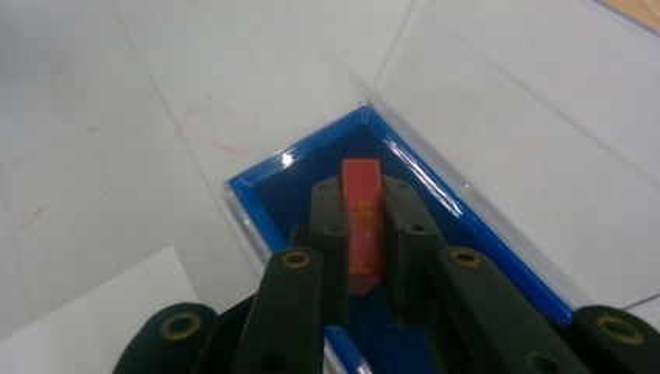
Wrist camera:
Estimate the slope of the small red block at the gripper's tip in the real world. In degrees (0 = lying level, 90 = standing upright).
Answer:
4°
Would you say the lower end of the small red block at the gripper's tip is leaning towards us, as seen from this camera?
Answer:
yes
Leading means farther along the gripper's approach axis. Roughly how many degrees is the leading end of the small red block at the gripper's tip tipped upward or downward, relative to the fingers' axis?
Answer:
47° upward
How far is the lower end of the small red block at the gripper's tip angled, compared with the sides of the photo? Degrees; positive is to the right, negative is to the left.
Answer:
3
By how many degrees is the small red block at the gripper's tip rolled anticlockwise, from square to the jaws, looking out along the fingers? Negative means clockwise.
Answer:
0
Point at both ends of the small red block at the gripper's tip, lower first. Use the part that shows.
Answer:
x=368, y=293 and x=361, y=159
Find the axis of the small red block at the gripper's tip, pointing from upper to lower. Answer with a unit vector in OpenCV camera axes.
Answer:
[0.00, 0.91, -0.42]
